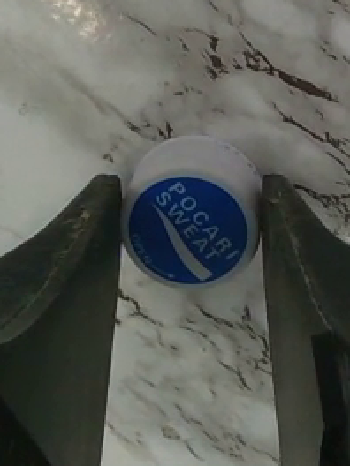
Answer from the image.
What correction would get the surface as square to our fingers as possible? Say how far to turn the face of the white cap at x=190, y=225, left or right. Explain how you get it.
Normal (right, down, forward): (-0.11, 0.47, -0.88)
Fingers: (0.03, -0.87, 0.49)
Result: Turn it right by 4 degrees
